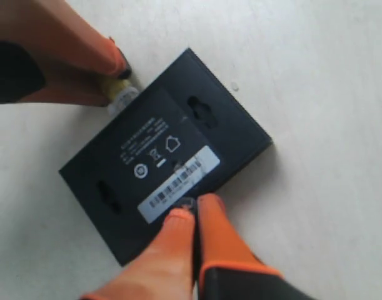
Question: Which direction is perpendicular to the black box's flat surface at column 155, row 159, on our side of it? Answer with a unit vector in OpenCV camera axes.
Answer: x=-0.31, y=-0.04, z=-0.95

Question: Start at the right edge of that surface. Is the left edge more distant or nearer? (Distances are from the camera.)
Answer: more distant

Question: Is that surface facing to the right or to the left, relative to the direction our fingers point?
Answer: left

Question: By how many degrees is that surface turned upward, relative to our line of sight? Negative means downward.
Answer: 1

